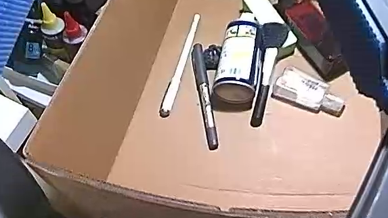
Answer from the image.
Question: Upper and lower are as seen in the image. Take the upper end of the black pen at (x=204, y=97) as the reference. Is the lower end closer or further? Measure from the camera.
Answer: closer

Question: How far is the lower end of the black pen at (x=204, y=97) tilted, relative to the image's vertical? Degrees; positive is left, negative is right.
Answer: -11

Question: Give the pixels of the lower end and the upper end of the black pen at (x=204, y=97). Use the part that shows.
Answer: (x=214, y=149) and (x=194, y=44)

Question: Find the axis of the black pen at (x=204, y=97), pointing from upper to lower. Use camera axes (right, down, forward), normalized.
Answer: (0.14, 0.90, -0.41)

